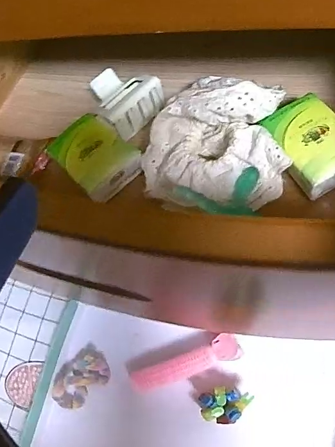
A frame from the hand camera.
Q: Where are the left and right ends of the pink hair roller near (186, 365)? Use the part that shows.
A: (133, 385) and (237, 342)
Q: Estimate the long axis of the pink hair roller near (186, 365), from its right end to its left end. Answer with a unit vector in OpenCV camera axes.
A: x=-0.89, y=0.45, z=0.10
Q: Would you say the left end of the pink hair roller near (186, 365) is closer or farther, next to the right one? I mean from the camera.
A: farther
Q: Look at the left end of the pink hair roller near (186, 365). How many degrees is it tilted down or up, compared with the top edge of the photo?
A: down by 22°
